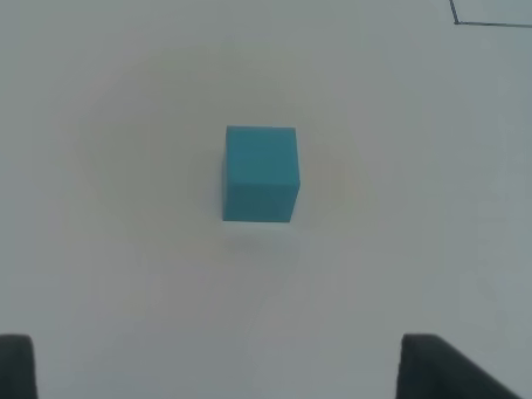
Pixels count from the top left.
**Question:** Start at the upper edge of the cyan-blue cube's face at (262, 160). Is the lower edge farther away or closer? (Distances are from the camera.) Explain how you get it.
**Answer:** Normal (right, down, forward): [0.09, -0.55, -0.83]
Result: Closer

